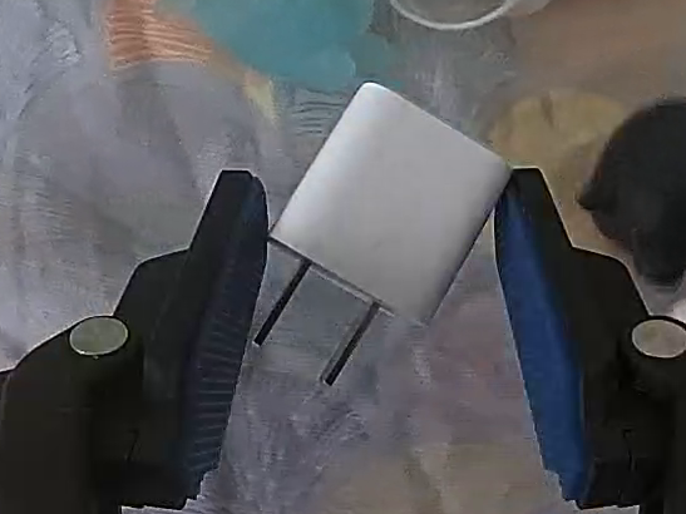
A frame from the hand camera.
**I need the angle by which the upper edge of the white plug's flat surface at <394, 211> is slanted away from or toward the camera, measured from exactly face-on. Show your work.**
Normal (right, down, forward): [0.08, -0.01, -1.00]
Result: away from the camera by 4 degrees

